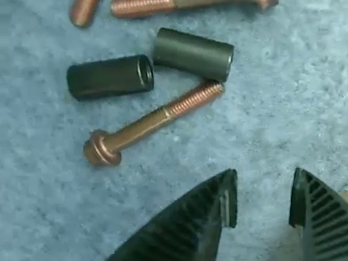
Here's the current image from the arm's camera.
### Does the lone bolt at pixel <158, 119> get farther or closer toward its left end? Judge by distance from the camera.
Farther

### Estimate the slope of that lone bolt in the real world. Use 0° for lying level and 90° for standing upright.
3 degrees

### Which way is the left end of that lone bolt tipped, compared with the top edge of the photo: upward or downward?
Downward

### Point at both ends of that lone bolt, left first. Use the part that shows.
<86, 158> and <222, 83>

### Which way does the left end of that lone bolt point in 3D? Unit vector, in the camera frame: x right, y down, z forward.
[-0.83, 0.46, 0.30]

